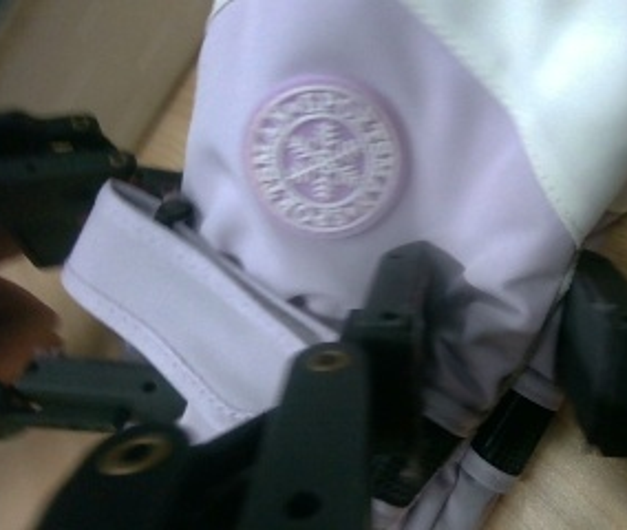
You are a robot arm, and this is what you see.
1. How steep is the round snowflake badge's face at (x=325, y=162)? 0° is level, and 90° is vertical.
41 degrees.
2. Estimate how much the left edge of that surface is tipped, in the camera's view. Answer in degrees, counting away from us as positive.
19
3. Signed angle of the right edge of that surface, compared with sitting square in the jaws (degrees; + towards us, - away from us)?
6
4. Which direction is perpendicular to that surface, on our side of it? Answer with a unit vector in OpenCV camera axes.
[-0.34, 0.25, -0.91]
